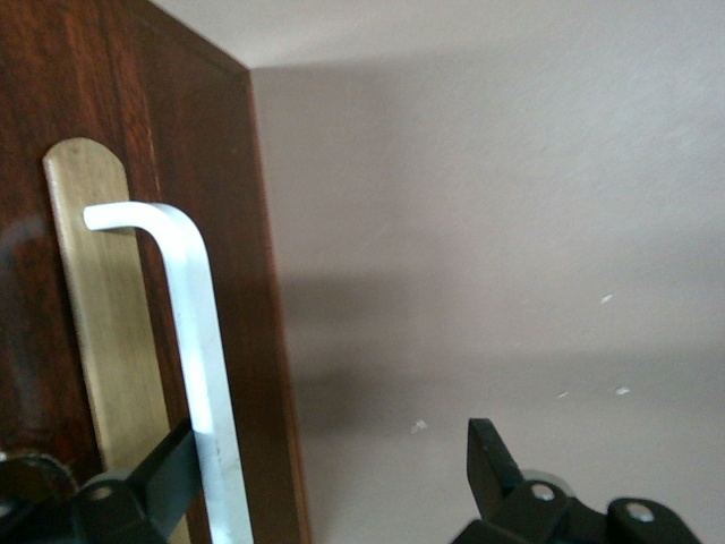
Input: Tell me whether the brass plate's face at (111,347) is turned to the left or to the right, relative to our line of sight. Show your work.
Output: Normal (right, down, forward): x=0.96, y=-0.09, z=-0.26
Result: Right.
